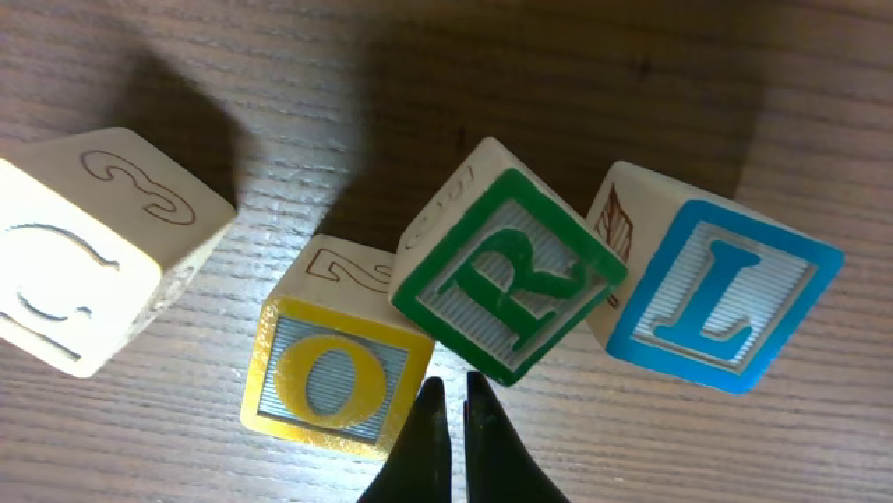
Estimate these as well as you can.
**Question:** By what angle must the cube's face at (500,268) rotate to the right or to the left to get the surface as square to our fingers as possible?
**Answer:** turn it to the left by 1 deg

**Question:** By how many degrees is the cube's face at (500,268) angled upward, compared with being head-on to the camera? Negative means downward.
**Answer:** -23

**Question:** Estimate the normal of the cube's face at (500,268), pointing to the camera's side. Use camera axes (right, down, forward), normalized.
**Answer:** (0.02, 0.35, -0.94)

